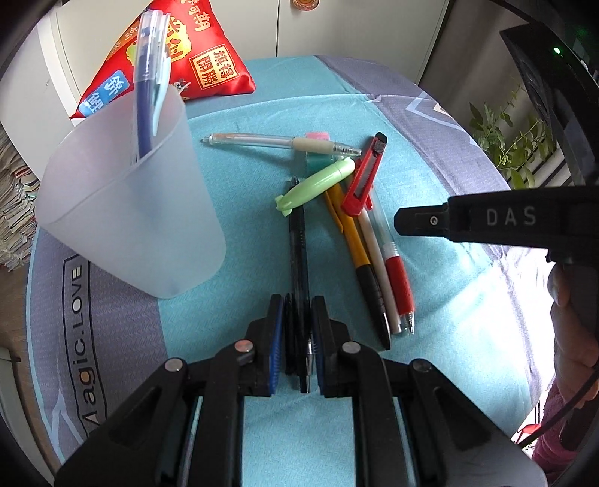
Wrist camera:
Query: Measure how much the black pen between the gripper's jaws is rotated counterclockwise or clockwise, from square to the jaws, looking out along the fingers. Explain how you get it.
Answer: Ends: upper (297, 206); lower (305, 393)
Axis, lower to upper (right, down, forward): x=-0.04, y=-0.88, z=0.47
Fingers: x=-0.01, y=-0.26, z=0.97
Result: 3° counterclockwise
